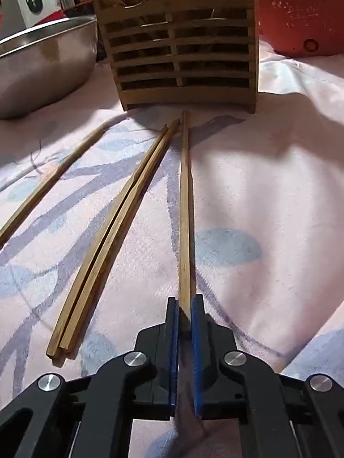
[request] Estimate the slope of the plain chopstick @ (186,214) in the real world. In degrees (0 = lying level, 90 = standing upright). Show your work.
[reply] Ends: upper (185,112); lower (186,317)
Axis, lower to upper (right, down, forward): [0.03, -0.78, 0.63]
Up: [-0.17, -0.62, -0.76]
Result: 0 degrees.
